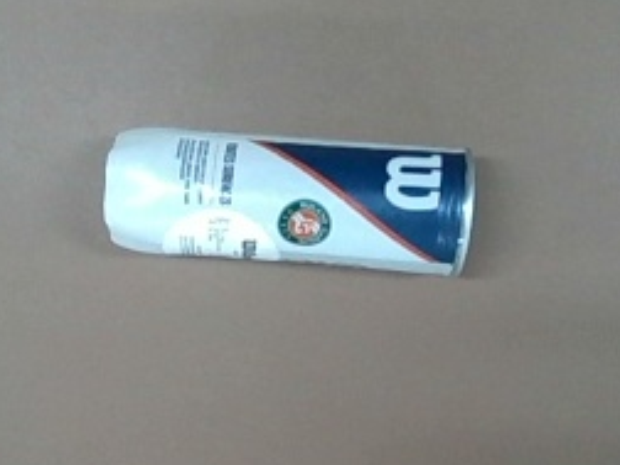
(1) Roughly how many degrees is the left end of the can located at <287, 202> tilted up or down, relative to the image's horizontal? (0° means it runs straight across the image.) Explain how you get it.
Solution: Ends: left <105, 189>; right <471, 216>
Result: up by 4°
